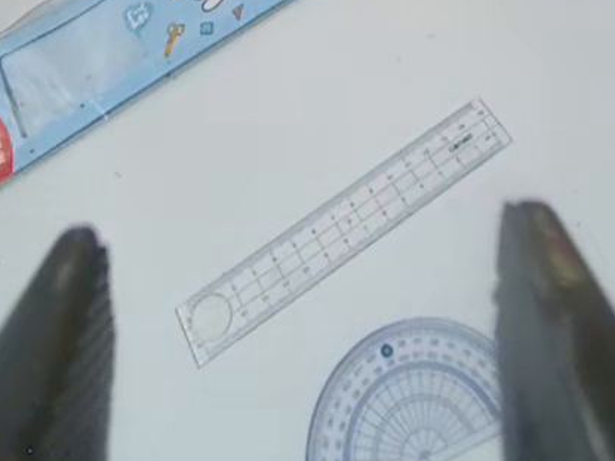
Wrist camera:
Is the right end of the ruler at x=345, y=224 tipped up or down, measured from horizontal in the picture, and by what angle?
Up by 36 deg.
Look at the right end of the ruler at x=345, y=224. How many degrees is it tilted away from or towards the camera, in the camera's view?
Away from the camera by 7 deg.
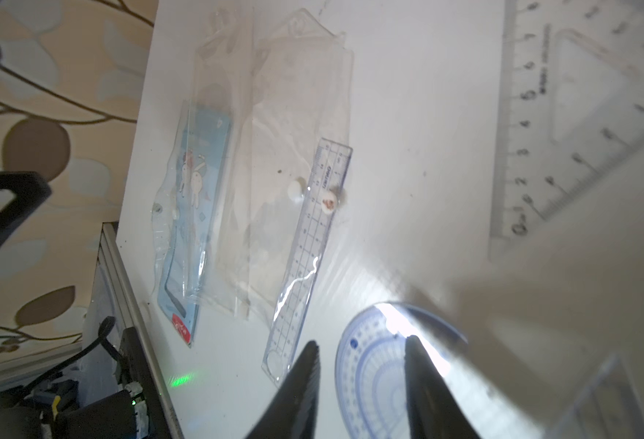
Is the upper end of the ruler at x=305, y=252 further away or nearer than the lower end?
Nearer.
